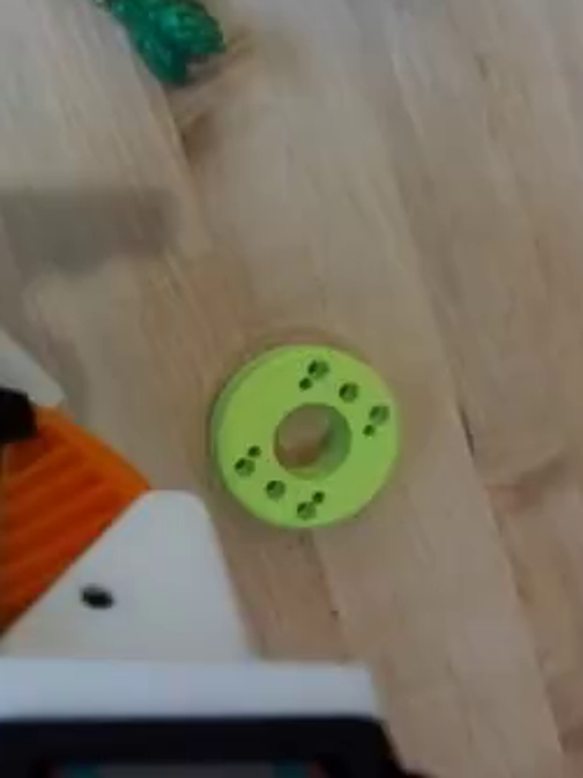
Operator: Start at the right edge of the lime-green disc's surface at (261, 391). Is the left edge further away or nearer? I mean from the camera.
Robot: nearer
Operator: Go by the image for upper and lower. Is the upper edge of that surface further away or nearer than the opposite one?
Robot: nearer
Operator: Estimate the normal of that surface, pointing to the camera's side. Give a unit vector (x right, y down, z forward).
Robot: x=0.39, y=0.18, z=-0.90
